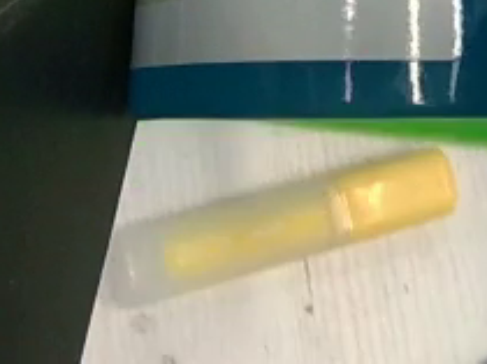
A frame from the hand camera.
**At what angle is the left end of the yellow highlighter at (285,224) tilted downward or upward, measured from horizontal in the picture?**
Downward by 15 deg

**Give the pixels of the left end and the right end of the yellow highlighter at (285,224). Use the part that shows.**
(103,274) and (453,177)

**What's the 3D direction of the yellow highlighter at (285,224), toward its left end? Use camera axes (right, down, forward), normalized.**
(-0.98, 0.22, 0.02)

